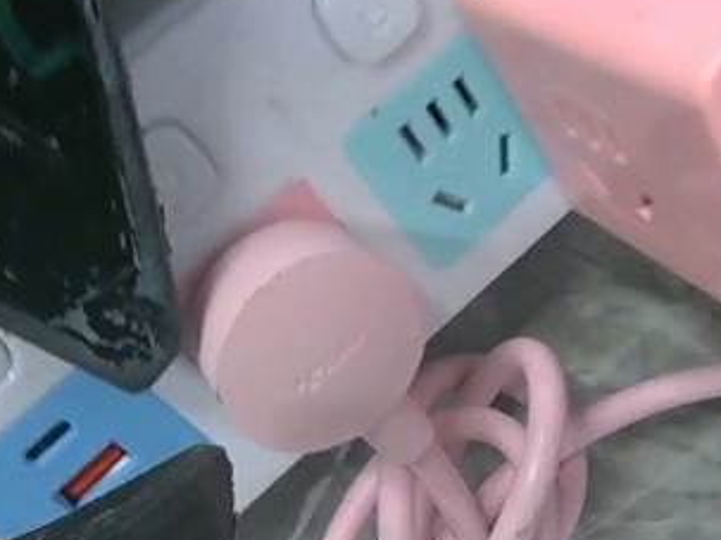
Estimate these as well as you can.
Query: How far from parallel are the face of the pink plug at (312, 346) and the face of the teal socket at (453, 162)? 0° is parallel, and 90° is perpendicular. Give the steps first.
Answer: Normal (right, down, forward): (0.31, 0.28, -0.91)
Other normal: (0.31, 0.33, -0.89)
Result: 3°.
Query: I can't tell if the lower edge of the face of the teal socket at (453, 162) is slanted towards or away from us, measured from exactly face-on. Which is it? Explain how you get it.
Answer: Normal (right, down, forward): (0.31, 0.33, -0.89)
Result: Away.
